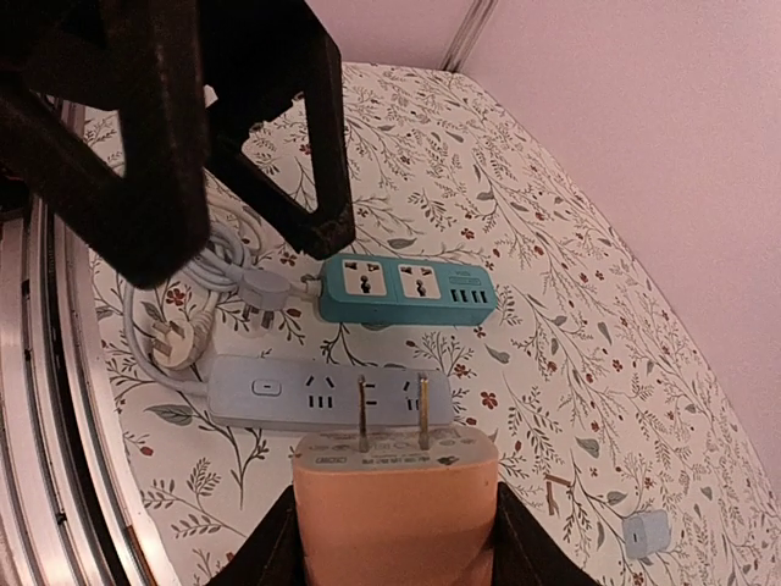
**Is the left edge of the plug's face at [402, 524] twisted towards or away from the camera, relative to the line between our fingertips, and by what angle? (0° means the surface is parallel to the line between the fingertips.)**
4 degrees towards

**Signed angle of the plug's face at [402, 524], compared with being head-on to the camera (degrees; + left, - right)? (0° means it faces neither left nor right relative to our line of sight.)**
-6

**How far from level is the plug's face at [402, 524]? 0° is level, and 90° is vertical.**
40 degrees

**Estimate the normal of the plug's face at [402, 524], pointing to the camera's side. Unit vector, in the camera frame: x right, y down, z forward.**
[0.06, 0.01, -1.00]

